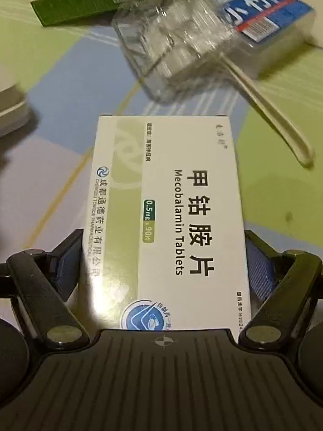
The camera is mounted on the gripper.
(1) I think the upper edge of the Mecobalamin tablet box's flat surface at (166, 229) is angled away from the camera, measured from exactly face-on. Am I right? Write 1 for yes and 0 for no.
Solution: 1
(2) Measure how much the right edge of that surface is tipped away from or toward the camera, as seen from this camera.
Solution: 0°
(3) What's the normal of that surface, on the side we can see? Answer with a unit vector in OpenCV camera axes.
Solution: (-0.02, -0.41, -0.91)
